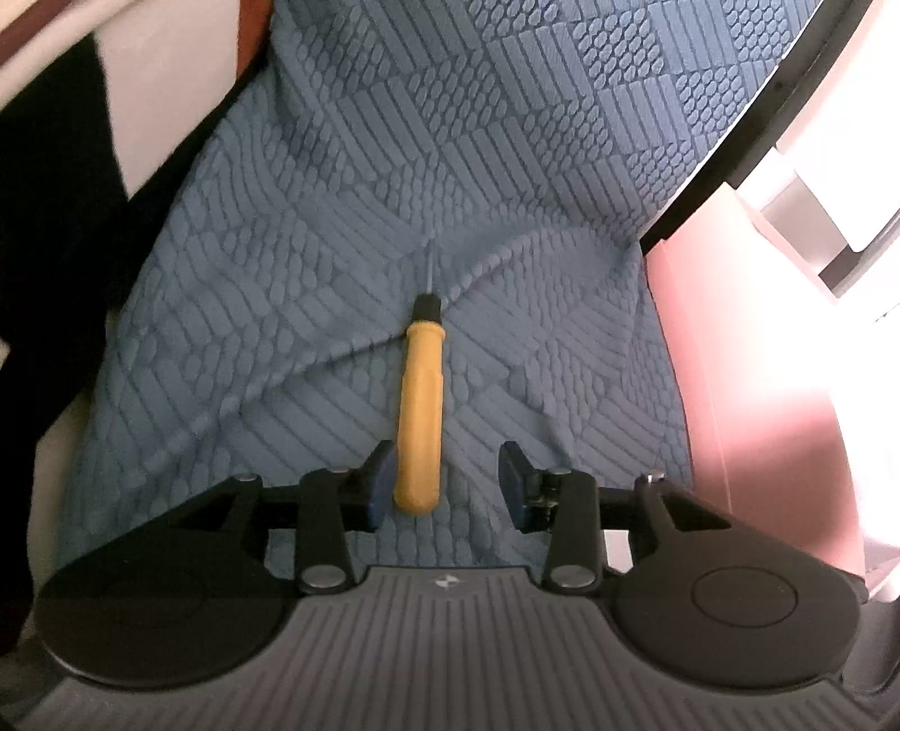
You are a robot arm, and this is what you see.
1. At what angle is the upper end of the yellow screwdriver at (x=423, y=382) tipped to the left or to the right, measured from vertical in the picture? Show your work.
Ends: upper (x=429, y=248); lower (x=417, y=514)
Result: 3 degrees right.
